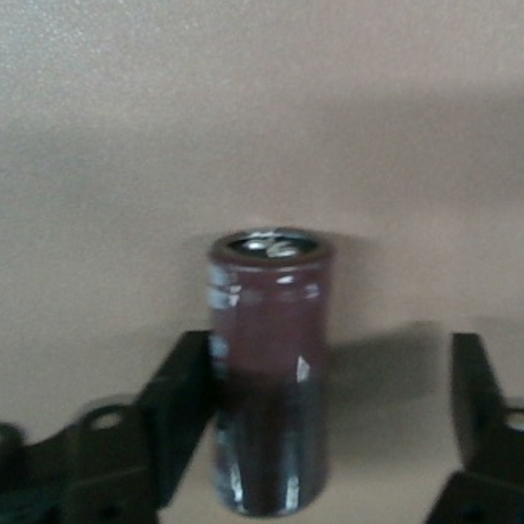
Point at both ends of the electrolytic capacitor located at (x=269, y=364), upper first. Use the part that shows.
(x=266, y=229) and (x=274, y=517)
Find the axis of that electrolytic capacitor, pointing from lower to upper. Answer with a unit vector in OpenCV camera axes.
x=-0.04, y=-0.95, z=-0.30
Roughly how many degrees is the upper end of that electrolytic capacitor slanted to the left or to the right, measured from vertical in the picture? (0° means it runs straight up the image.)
left by 2 degrees
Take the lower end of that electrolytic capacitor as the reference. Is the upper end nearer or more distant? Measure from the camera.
nearer
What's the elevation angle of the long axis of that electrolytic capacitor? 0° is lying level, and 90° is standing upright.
0 degrees
